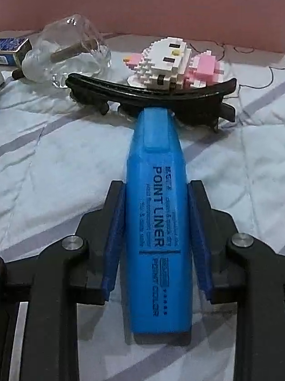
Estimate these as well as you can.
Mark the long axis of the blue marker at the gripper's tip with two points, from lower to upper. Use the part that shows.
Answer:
166,333 and 151,108
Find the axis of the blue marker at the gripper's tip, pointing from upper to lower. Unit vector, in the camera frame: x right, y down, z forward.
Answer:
[0.03, 0.91, -0.42]
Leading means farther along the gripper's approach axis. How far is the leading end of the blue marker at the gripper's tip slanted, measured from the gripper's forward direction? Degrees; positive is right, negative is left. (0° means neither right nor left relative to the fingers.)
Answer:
-4
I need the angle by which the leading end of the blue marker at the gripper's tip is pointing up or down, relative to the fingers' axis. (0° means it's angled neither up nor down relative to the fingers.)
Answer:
36 degrees up
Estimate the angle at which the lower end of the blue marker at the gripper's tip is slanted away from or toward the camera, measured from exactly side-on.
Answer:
22 degrees toward the camera
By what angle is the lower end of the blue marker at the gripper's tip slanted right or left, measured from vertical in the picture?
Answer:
4 degrees right
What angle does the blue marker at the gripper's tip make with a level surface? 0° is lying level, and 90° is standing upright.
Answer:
4 degrees
